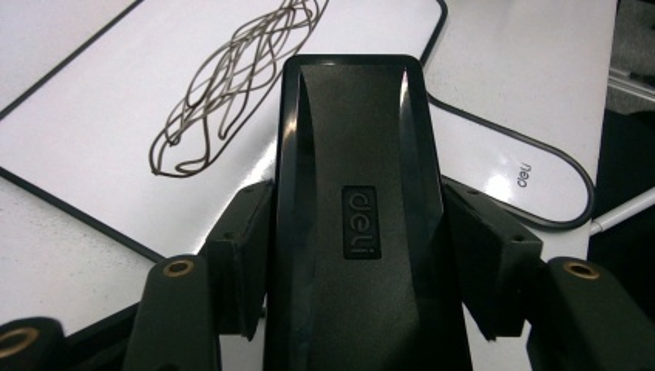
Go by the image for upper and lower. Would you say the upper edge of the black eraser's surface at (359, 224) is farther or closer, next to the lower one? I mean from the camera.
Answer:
farther
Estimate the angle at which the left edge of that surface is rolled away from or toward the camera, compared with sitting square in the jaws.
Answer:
toward the camera by 2 degrees
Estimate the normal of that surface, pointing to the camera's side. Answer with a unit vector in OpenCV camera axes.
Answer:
[0.04, -0.44, -0.90]
